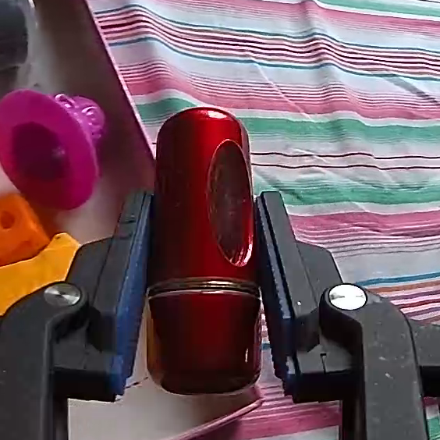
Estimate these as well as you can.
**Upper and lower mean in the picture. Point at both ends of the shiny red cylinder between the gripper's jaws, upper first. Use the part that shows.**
(205,108) and (200,394)

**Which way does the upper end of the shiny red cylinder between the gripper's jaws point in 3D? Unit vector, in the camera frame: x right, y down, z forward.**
(0.00, -0.97, 0.24)

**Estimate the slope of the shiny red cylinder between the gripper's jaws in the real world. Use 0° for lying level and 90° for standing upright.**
14 degrees

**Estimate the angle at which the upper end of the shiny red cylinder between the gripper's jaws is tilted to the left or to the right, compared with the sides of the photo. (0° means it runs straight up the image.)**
1 degree right

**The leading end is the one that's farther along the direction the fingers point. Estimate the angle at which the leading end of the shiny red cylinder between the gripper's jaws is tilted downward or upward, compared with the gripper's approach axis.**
44 degrees up

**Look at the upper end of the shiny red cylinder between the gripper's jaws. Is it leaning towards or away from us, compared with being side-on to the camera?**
Away

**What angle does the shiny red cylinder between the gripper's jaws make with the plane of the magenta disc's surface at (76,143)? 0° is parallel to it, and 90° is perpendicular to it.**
46 degrees

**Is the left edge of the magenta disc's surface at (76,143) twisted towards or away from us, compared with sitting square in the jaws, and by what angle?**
19 degrees away

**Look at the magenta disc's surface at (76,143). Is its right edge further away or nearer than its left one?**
Nearer

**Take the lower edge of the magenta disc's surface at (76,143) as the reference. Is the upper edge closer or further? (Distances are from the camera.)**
Closer

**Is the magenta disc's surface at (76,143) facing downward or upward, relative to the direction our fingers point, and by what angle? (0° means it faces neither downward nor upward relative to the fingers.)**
2 degrees down

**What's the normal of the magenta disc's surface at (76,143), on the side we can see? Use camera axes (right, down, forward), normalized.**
(-0.28, 0.54, -0.80)

